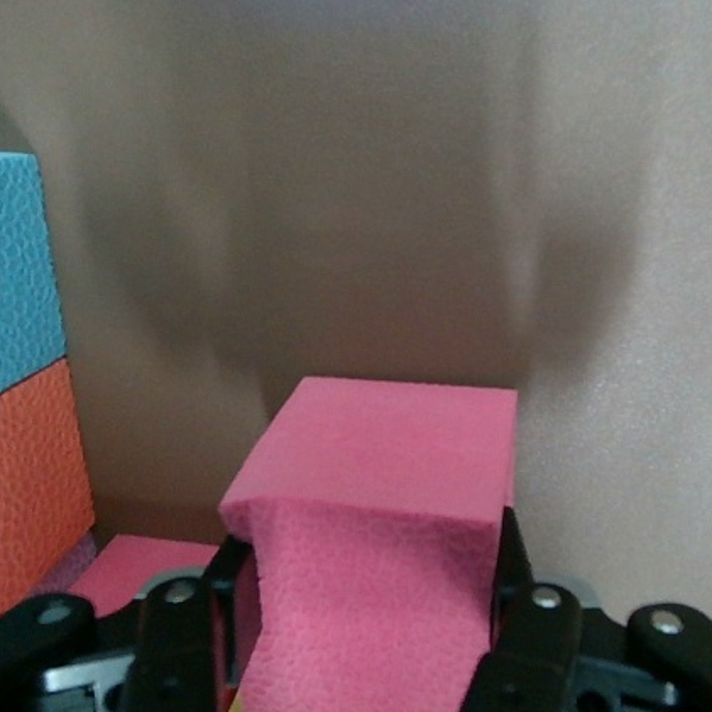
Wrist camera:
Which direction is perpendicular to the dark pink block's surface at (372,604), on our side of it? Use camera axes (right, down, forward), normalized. (-0.23, 0.34, -0.91)
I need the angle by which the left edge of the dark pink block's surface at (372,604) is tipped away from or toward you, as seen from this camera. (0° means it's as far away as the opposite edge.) 15° away
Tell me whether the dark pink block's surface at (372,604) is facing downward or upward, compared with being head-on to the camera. down
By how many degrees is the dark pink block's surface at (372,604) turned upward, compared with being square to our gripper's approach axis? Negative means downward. -11
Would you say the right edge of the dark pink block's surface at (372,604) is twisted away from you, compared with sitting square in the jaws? no
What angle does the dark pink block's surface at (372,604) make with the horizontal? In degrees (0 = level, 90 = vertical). 2°
